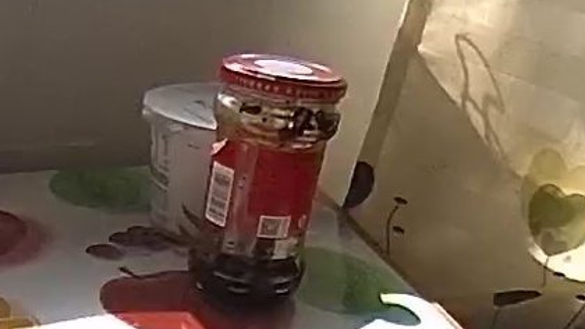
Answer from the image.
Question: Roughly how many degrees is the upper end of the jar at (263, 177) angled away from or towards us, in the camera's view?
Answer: 18 degrees towards us.

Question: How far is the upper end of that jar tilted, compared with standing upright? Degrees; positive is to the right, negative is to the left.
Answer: -2

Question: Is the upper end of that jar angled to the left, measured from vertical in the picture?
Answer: No.

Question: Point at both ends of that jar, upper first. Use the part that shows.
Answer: (285, 57) and (244, 299)

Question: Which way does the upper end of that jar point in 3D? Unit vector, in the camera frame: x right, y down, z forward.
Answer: [0.16, -0.94, -0.29]

